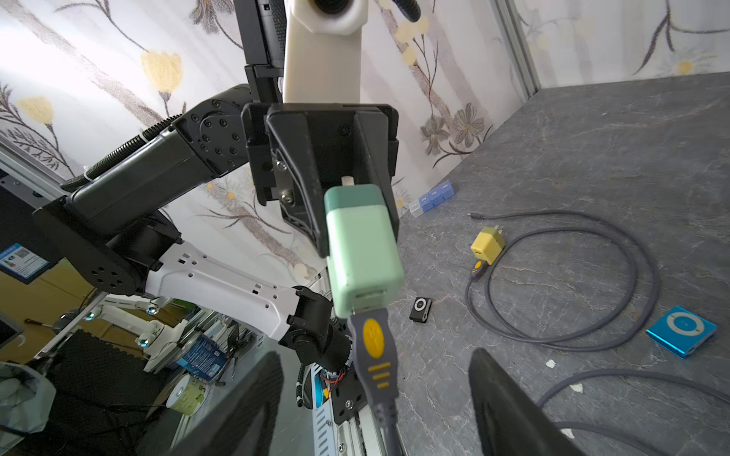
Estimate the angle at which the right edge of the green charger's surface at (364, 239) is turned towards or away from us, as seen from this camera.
7 degrees away from us

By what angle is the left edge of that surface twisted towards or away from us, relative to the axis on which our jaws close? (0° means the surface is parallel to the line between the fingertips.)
8 degrees towards us

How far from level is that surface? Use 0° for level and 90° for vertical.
53 degrees

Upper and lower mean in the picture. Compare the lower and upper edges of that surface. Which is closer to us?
the lower edge

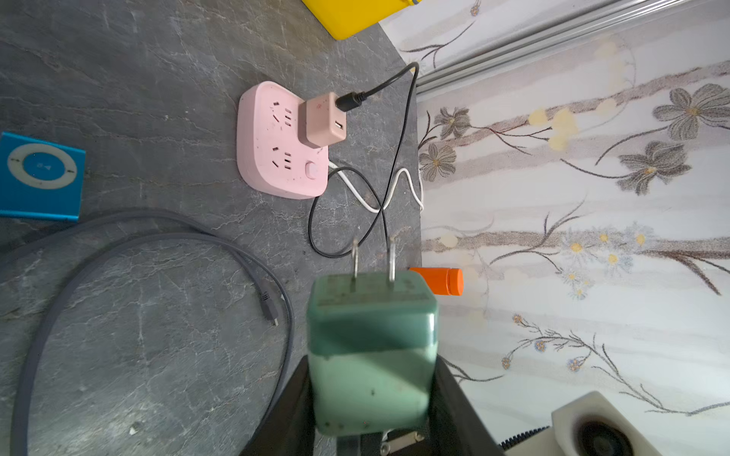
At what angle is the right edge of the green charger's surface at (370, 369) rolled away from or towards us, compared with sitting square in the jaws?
4 degrees away from us

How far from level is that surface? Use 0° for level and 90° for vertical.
57 degrees

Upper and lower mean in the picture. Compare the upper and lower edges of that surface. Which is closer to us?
the upper edge

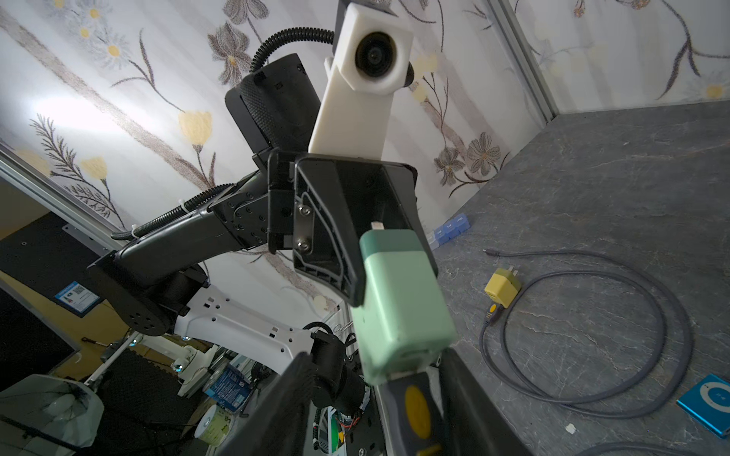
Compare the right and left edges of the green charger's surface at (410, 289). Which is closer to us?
the left edge

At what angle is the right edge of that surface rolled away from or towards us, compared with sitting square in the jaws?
10 degrees away from us

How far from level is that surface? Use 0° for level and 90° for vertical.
55 degrees

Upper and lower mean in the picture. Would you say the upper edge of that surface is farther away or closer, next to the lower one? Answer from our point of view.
farther away

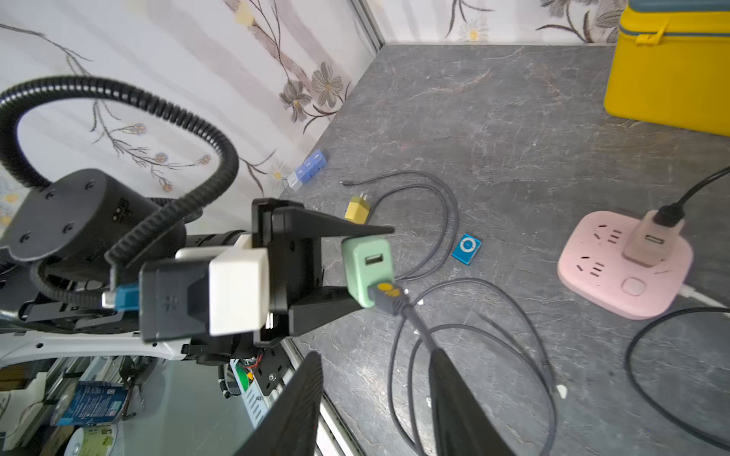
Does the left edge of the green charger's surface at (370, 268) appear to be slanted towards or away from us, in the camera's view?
towards us

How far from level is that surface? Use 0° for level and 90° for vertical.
51 degrees

